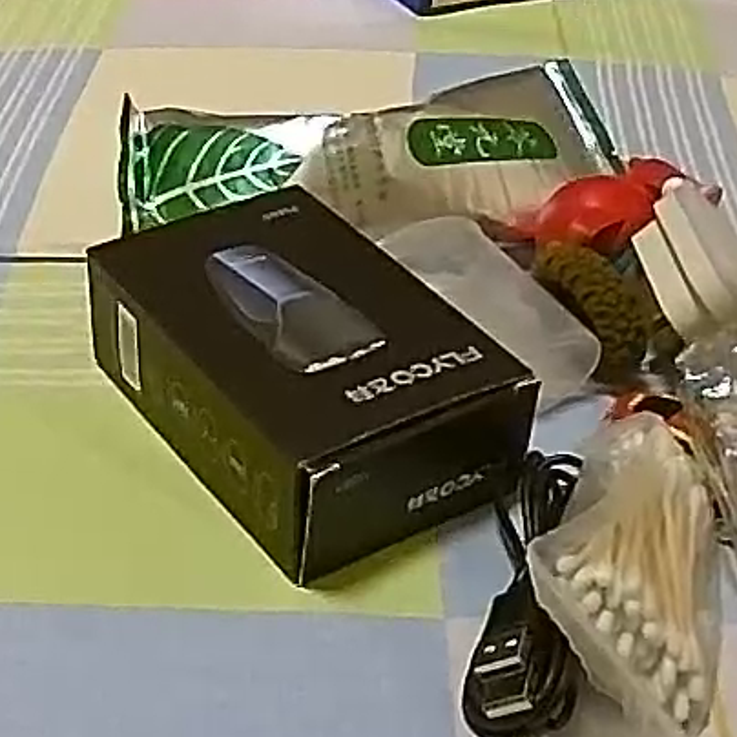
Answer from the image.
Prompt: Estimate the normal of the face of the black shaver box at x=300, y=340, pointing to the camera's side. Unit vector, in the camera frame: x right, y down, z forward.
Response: x=0.04, y=-0.80, z=-0.60

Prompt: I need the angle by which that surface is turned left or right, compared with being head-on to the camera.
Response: 0 degrees.

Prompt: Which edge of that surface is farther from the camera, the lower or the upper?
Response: The upper edge.

